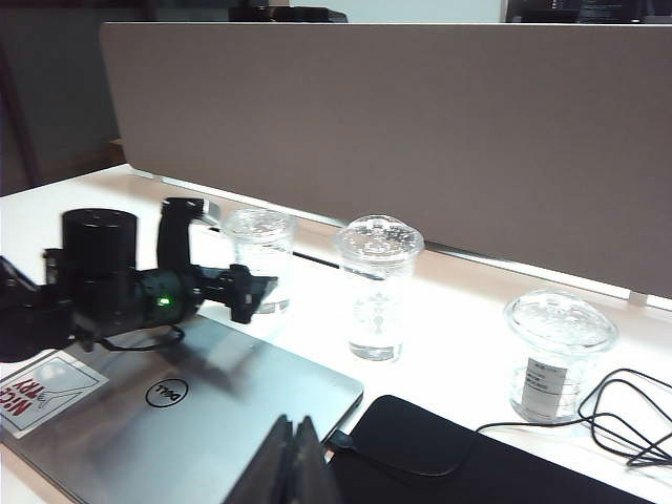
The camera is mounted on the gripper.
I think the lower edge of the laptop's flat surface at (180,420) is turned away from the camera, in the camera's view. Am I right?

no

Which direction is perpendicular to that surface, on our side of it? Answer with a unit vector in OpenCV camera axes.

[-0.02, -0.90, -0.44]

